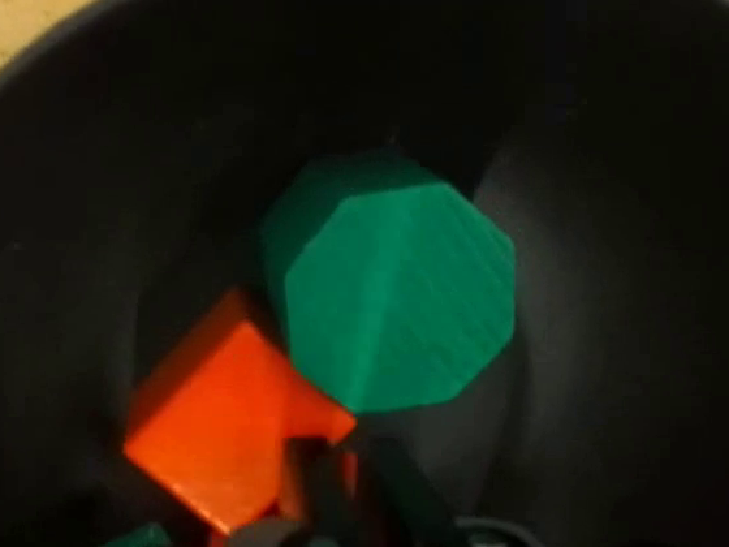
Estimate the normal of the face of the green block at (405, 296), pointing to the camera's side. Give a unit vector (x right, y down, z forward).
x=0.21, y=0.29, z=-0.93

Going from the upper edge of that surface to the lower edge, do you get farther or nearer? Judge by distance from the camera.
farther

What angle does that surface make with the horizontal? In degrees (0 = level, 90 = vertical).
6 deg

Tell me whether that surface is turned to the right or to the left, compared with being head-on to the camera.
to the right

